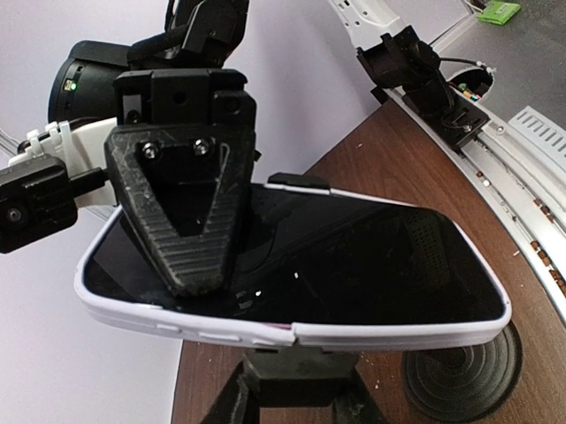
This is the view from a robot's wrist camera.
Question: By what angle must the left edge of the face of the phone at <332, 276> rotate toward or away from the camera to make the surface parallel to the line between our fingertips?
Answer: turn it away from the camera by 7 degrees

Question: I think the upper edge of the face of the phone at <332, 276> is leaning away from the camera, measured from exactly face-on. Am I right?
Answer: yep

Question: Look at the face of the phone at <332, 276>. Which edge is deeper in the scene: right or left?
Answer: the right edge

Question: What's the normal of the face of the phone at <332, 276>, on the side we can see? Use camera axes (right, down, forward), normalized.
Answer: x=0.10, y=-0.82, z=-0.56

